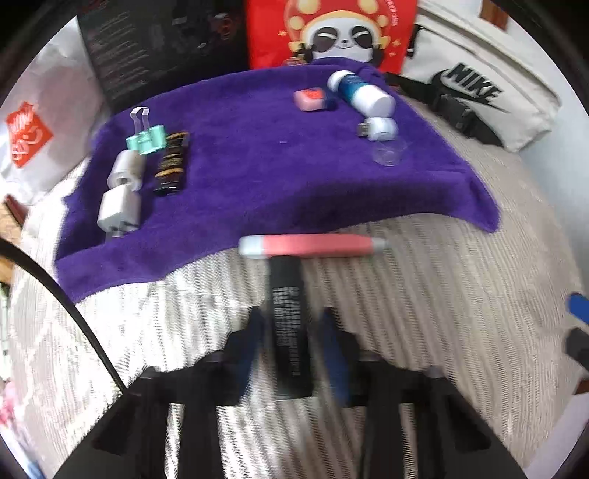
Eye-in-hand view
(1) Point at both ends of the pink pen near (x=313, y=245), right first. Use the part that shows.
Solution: (x=388, y=245) and (x=238, y=247)
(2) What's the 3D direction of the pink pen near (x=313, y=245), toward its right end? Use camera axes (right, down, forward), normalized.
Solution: x=0.99, y=-0.01, z=0.16
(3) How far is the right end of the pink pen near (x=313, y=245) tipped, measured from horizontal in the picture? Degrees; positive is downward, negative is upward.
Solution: -1
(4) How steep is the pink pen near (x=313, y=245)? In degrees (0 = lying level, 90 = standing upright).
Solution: 7 degrees.
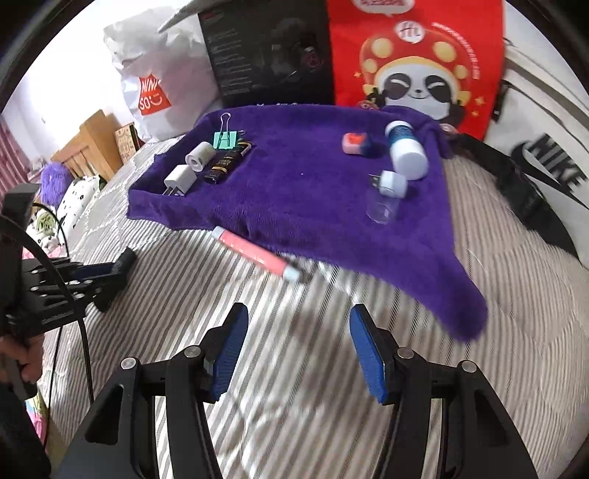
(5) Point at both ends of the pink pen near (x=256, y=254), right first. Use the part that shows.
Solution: (x=299, y=278) and (x=213, y=229)
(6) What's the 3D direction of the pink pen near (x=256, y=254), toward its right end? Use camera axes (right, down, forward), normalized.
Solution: x=0.85, y=0.42, z=-0.32
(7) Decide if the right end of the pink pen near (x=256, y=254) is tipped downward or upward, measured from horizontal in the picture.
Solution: Down.
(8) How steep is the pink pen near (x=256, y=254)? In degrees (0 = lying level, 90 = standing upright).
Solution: 7 degrees.
